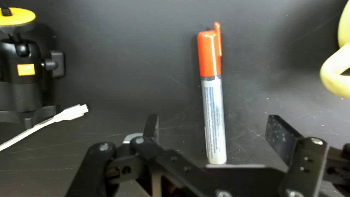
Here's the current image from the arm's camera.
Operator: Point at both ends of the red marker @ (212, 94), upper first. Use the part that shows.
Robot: (207, 23) and (217, 164)
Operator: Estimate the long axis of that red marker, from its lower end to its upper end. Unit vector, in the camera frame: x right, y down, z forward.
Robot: x=-0.12, y=-0.95, z=-0.28
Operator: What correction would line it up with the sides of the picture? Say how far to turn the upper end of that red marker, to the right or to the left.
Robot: turn it 4 degrees to the right
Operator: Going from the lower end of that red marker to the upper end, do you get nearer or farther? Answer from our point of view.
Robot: nearer
